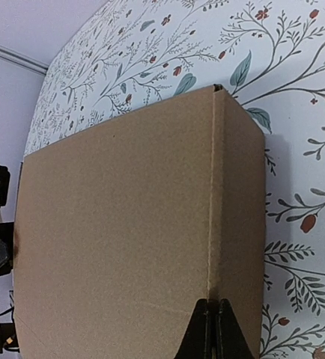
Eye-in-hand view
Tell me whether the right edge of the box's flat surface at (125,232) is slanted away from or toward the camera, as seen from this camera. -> Toward.
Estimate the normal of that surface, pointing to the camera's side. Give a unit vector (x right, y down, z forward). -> [-0.66, -0.19, -0.73]
